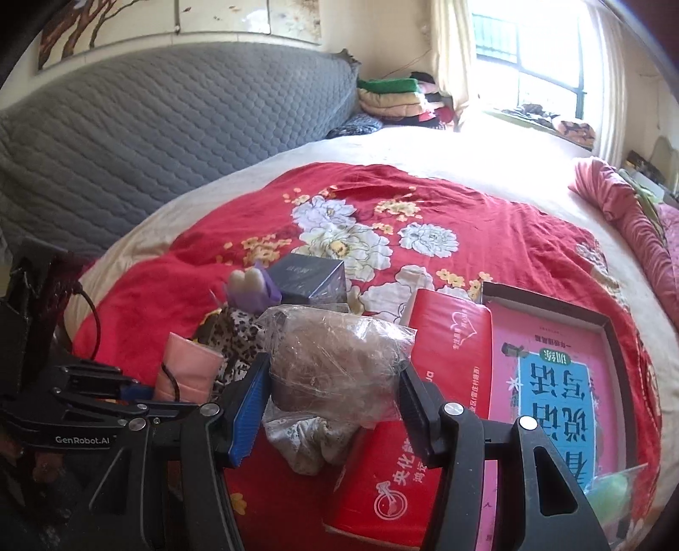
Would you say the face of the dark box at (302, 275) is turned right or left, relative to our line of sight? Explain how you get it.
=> Normal (right, down, forward): x=-0.08, y=-0.85, z=-0.53
Result: left
